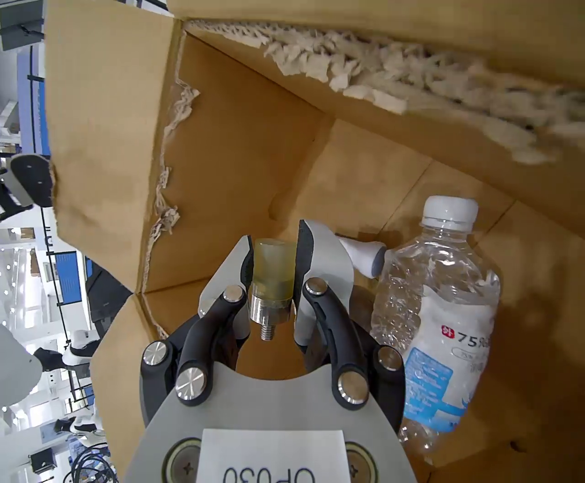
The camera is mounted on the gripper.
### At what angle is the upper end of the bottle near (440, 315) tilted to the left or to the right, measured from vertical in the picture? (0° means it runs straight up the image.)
To the right by 4°

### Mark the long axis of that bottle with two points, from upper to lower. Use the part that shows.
(443, 195) and (425, 457)

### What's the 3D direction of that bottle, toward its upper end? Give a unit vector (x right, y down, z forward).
(0.11, -0.99, 0.11)

